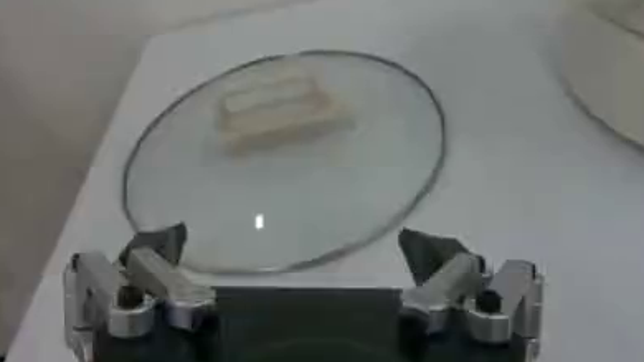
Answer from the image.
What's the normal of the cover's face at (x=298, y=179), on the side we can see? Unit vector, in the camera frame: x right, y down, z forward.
x=-0.18, y=-0.70, z=-0.69
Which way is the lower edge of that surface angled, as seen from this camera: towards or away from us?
Towards
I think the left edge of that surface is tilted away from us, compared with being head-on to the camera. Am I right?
Yes
